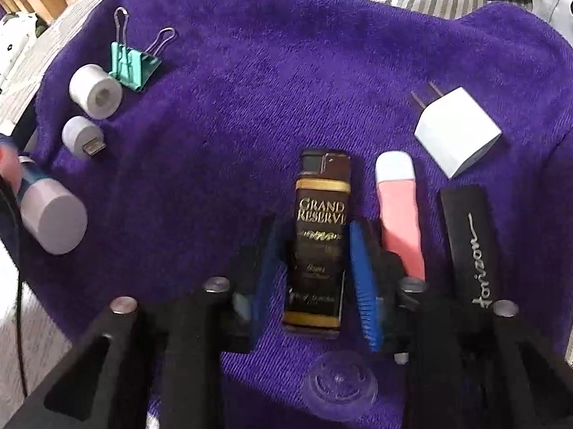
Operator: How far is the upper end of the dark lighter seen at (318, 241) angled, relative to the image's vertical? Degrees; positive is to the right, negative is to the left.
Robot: 5
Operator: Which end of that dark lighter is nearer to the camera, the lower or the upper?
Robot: the lower end
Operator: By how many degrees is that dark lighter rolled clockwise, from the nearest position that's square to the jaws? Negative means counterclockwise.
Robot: 6
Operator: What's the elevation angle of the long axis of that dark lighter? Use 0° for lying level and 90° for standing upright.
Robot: 1°
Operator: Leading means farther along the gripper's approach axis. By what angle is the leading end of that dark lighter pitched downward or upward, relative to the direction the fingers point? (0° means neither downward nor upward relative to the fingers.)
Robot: 50° upward
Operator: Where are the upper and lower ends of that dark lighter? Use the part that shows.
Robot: (325, 150) and (311, 332)
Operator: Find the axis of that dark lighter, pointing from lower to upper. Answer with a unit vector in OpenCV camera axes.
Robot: [0.11, -0.97, 0.21]
